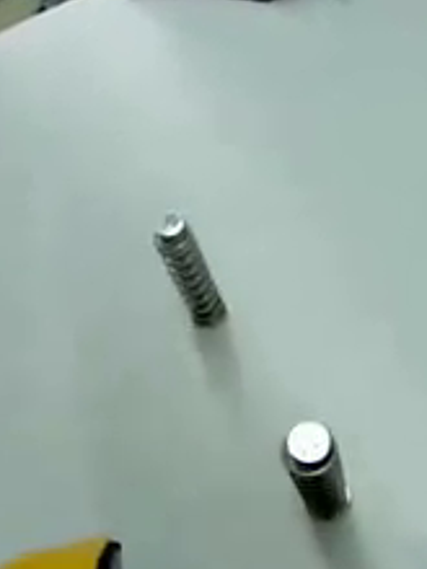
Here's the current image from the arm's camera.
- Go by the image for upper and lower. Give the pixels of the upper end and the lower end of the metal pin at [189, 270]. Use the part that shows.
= [164, 216] and [214, 323]
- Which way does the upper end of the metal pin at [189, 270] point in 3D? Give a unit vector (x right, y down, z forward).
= [-0.27, -0.62, -0.74]
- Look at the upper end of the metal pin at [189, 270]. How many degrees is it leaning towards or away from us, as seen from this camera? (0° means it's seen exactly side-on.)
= 46° towards us
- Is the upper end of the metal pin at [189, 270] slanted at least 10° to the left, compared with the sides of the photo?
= Yes
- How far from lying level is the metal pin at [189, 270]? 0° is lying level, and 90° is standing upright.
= 89°
